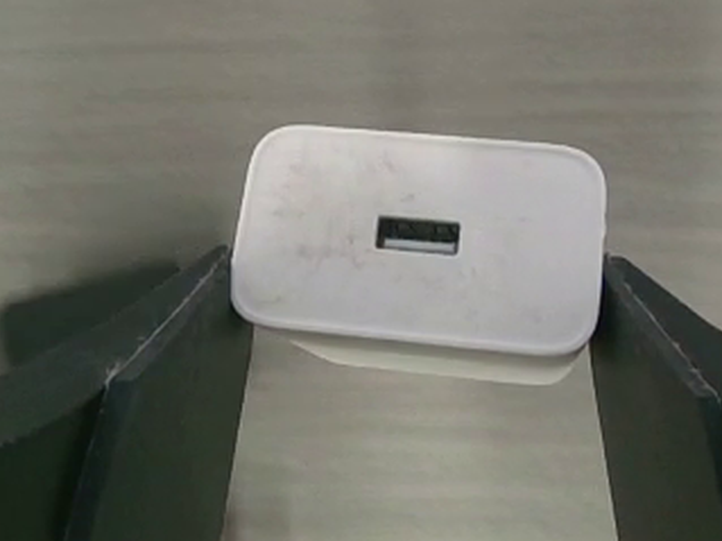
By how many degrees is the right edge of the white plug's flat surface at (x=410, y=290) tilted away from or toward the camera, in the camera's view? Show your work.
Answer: Normal (right, down, forward): [-0.20, -0.19, -0.96]
Result: 9° toward
